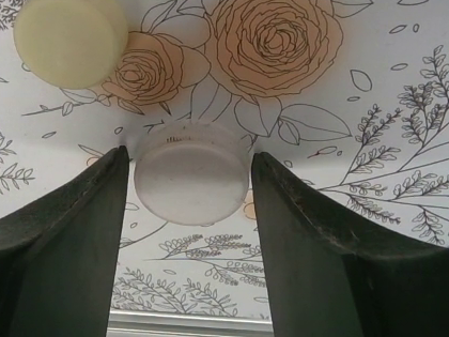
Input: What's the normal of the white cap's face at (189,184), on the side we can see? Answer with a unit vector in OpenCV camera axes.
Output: (0.05, 0.65, -0.76)
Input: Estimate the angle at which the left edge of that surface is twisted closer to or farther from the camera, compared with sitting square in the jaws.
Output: 0°
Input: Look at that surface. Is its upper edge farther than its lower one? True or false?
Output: false
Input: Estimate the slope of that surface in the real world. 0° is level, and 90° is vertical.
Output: 3°
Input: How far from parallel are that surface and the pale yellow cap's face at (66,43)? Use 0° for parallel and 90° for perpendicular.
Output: 1°
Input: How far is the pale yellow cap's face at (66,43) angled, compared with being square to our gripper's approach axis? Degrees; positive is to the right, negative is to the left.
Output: 1
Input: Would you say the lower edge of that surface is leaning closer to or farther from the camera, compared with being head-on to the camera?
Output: farther from the camera
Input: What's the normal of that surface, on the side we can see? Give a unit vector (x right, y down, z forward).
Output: (0.07, 0.66, -0.75)
